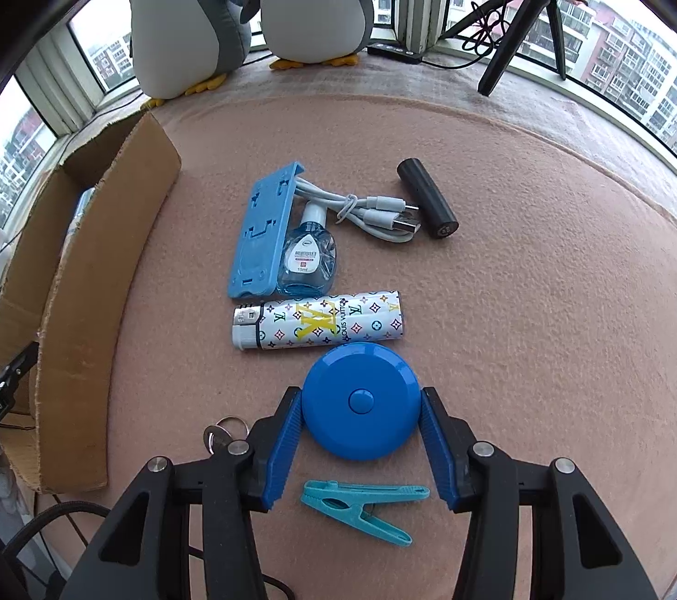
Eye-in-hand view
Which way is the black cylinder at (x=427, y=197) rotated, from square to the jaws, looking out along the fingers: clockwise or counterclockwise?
CCW
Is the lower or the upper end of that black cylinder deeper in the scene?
upper
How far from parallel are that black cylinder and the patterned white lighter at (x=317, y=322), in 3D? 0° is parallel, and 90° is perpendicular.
79°
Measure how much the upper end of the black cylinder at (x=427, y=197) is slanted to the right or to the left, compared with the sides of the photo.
left by 27°
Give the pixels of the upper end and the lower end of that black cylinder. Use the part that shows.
(x=406, y=158) and (x=446, y=237)
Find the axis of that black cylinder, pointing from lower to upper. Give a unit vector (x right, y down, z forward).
[-0.26, -0.91, 0.31]
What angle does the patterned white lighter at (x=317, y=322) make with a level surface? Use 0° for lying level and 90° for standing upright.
0°
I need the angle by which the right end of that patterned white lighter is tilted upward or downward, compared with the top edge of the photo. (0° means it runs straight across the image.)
up by 5°
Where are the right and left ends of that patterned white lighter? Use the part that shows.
(x=403, y=314) and (x=231, y=331)
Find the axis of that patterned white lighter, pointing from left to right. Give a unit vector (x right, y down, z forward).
[0.99, -0.09, -0.07]
